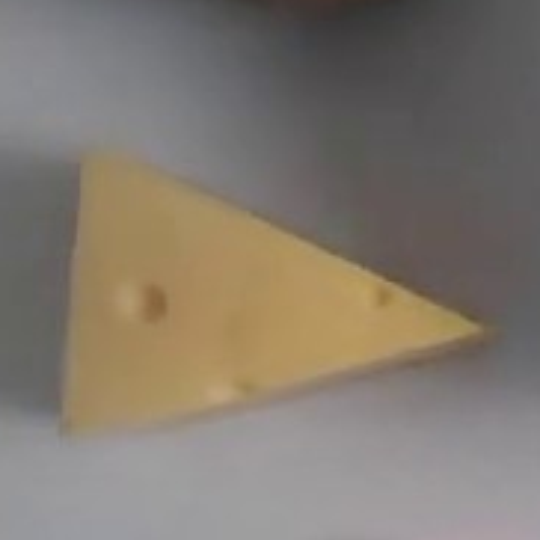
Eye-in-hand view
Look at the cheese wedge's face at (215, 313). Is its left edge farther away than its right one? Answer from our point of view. yes
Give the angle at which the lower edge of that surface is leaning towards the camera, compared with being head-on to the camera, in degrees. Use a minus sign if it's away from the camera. 1
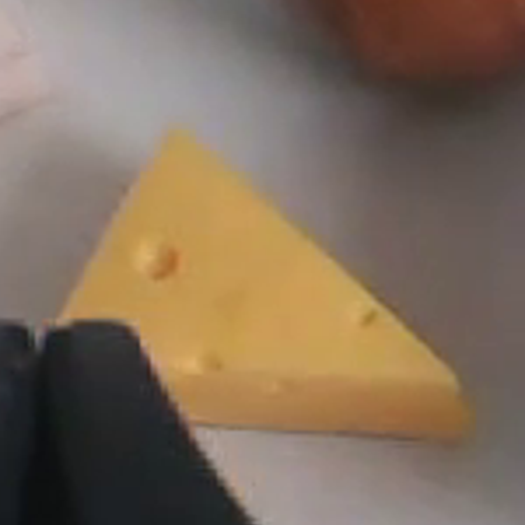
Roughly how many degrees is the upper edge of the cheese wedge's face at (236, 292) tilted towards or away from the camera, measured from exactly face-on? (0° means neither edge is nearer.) 20 deg away from the camera
